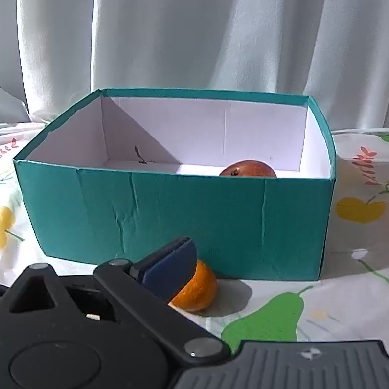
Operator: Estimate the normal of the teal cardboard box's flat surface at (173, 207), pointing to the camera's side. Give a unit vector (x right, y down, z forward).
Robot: x=-0.17, y=0.55, z=-0.82
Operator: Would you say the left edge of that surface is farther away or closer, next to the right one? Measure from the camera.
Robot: farther away
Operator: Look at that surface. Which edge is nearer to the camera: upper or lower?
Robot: the upper edge
